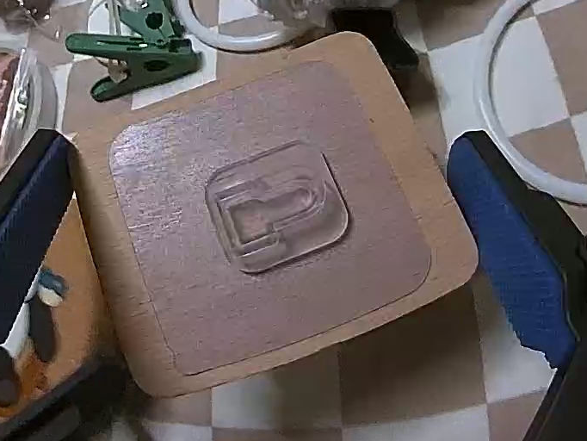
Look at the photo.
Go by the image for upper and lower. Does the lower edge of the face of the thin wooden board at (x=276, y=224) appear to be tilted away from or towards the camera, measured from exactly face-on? towards
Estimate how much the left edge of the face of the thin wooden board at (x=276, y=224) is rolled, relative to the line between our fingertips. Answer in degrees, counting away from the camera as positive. 7
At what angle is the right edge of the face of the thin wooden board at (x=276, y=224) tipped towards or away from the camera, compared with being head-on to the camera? 6° towards
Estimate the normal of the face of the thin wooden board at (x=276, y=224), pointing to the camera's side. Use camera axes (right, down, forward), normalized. x=-0.07, y=-0.16, z=-0.98
